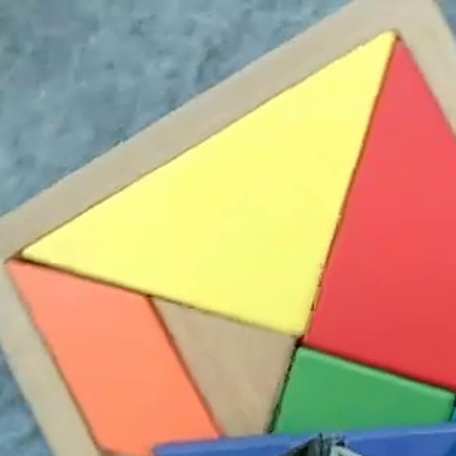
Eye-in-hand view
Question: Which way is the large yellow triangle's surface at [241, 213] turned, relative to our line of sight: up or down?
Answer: up

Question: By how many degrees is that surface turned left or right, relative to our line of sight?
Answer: left by 19 degrees

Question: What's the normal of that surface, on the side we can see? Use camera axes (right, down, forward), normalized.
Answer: (-0.33, -0.23, -0.91)

